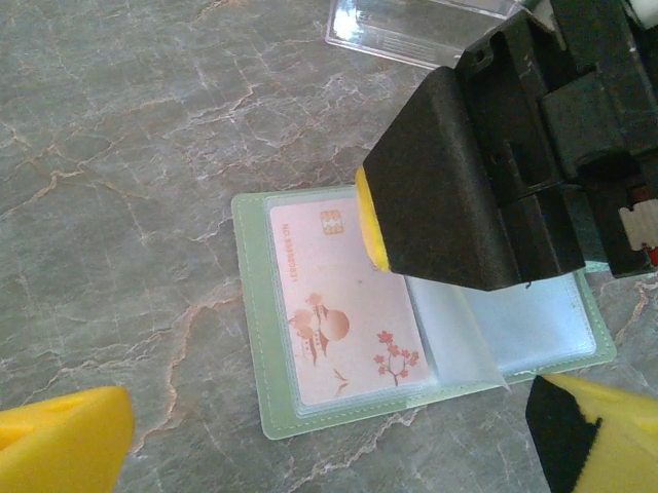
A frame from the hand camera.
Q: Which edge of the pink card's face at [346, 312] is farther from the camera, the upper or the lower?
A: upper
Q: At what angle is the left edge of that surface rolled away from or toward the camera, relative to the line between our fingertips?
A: 9° toward
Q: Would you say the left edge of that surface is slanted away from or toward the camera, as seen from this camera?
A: toward
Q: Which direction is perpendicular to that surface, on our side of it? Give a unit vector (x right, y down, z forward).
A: [0.14, -0.34, -0.93]
